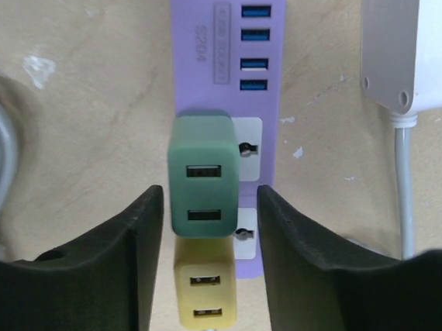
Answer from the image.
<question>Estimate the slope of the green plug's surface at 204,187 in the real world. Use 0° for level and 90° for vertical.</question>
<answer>3 deg</answer>
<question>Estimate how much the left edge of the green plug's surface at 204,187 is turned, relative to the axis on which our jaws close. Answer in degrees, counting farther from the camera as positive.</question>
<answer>-2</answer>
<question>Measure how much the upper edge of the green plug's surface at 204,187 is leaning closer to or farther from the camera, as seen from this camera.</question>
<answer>26 deg closer</answer>
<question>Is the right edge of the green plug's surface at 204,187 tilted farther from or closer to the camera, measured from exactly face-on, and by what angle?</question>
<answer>1 deg farther</answer>
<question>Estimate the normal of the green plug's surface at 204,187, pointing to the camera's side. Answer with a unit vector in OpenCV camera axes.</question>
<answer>x=0.06, y=0.37, z=-0.93</answer>
